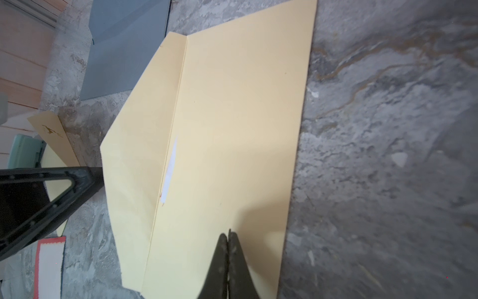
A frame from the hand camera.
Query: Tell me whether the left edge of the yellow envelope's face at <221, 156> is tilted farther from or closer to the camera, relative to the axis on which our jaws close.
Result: farther
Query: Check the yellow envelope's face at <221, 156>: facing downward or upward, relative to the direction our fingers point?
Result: up
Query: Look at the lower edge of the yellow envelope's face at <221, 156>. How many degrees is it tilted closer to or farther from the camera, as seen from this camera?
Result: 7° closer
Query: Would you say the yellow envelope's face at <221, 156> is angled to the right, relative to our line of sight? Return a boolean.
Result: false
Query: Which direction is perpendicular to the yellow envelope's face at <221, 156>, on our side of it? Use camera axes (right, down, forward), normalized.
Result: [-0.42, -0.13, -0.90]
